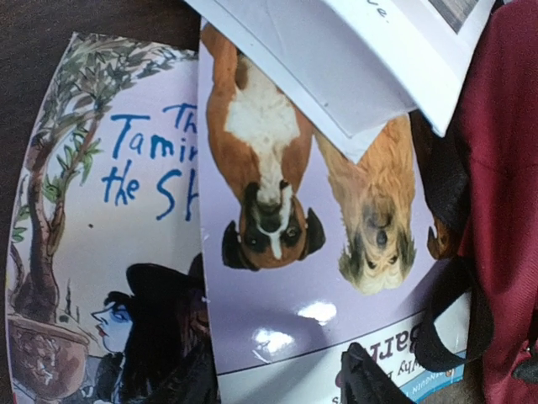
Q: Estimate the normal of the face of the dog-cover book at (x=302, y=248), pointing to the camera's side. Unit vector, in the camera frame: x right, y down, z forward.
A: (0.32, -0.08, -0.95)
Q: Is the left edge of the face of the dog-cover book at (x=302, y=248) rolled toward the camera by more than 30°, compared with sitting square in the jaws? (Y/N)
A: N
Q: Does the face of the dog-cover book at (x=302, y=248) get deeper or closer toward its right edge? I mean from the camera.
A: deeper
